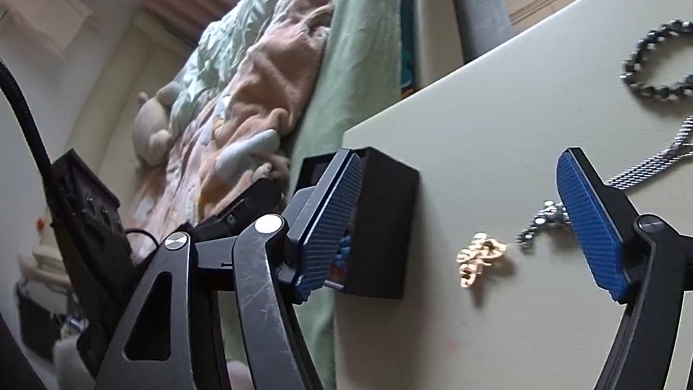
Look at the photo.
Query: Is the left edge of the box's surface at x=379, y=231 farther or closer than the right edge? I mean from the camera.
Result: Closer
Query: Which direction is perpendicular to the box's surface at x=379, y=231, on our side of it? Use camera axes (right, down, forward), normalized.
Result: [0.61, -0.02, -0.79]
